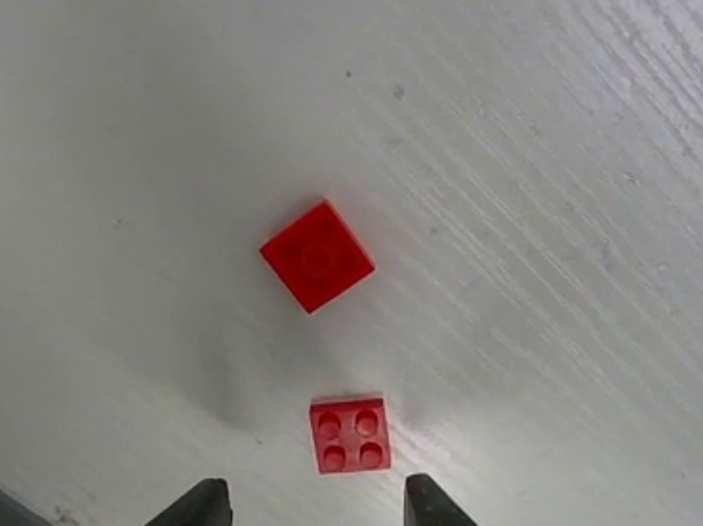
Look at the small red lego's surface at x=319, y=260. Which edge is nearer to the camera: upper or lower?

the upper edge

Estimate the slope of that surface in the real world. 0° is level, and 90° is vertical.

6 degrees

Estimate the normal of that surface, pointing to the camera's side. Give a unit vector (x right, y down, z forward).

x=-0.01, y=0.21, z=-0.98

